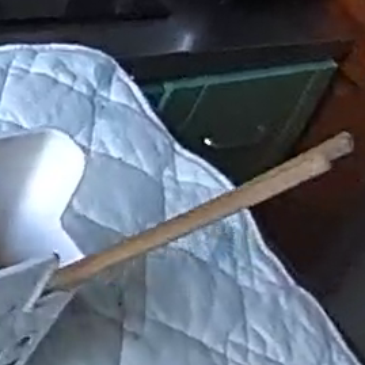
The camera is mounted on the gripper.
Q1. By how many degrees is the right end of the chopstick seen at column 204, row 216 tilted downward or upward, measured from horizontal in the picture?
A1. 25° upward

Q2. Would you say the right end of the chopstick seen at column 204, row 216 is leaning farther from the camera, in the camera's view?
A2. no

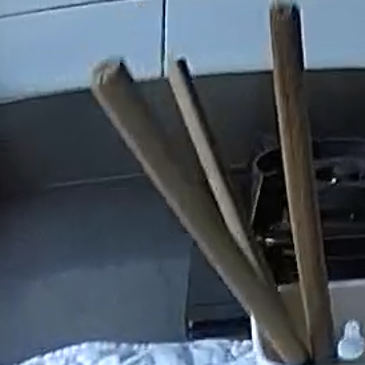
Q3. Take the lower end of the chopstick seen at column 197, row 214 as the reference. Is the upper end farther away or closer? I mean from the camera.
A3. closer

